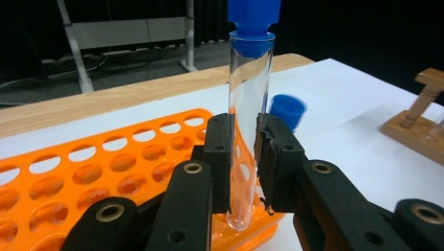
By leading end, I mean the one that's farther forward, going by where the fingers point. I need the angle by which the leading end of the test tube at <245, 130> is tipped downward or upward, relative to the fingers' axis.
down by 75°
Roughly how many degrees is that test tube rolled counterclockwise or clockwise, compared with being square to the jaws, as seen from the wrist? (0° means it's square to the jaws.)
0°
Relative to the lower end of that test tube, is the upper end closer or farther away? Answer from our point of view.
closer
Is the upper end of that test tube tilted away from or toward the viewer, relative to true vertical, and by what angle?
away by 4°
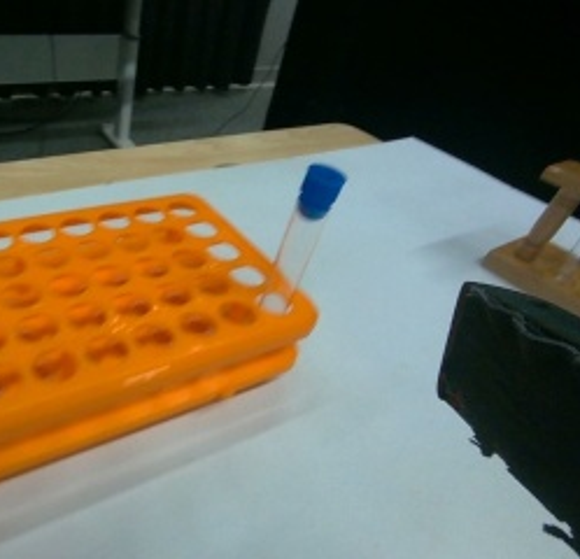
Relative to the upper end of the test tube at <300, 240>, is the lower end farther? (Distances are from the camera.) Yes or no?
yes
